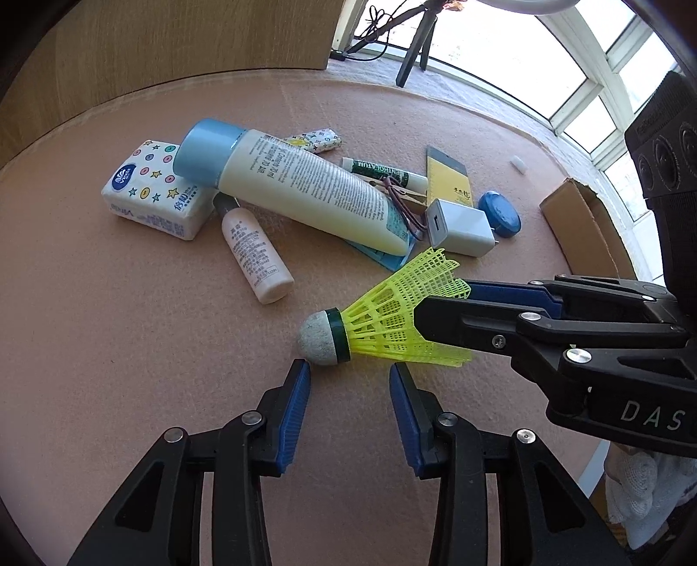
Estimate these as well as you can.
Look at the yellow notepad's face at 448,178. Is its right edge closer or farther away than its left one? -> farther away
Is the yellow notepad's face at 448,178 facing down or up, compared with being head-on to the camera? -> up
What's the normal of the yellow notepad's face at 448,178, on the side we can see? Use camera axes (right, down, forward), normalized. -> x=0.28, y=-0.40, z=-0.87
